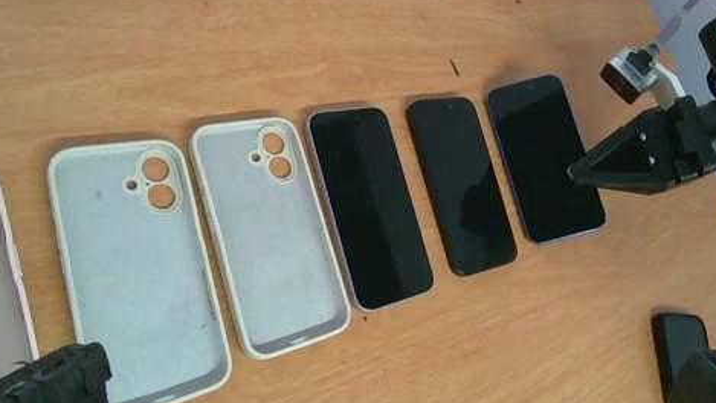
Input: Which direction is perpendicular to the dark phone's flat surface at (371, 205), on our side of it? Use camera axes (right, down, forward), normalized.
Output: [0.50, -0.24, -0.83]
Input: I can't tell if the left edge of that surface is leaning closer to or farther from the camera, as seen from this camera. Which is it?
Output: closer
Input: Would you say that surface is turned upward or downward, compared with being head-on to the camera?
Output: up
